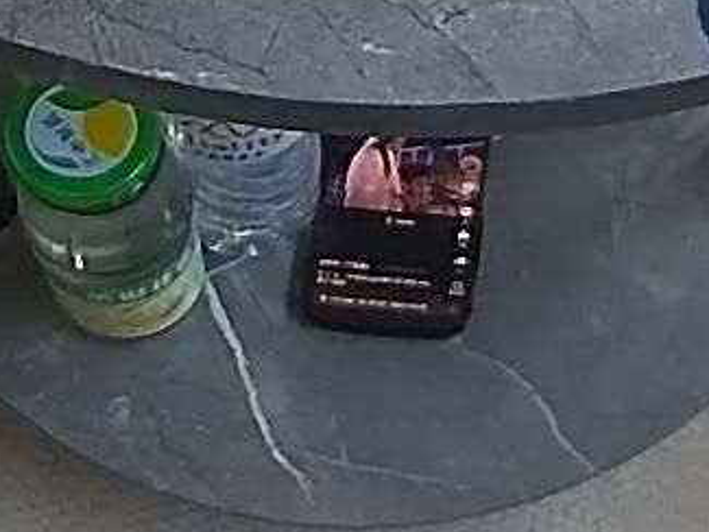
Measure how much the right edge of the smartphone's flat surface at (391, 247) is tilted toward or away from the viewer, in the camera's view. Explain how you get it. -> Normal (right, down, forward): (0.08, -0.21, -0.98)
Result: Away by 6°
